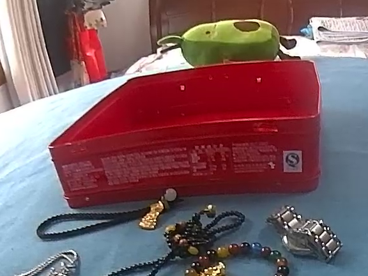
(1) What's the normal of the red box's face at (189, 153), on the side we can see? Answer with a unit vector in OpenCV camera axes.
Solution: [-0.24, 0.37, -0.90]
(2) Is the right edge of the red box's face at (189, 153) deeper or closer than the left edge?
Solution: Closer.
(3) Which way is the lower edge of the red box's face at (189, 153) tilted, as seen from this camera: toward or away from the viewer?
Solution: Away.
